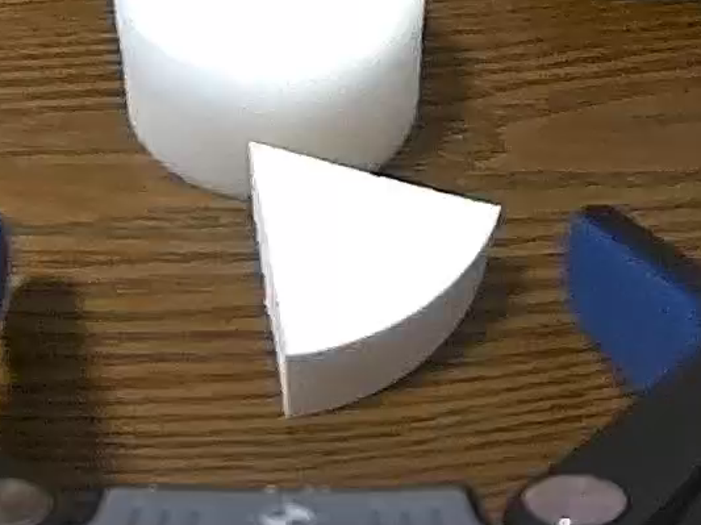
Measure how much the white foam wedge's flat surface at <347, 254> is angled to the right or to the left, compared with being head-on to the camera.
to the right by 3 degrees
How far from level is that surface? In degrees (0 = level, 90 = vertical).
2 degrees
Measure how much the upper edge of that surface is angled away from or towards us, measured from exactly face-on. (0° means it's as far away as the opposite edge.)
away from us by 35 degrees
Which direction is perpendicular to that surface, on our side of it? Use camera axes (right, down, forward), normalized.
[0.05, -0.57, -0.82]
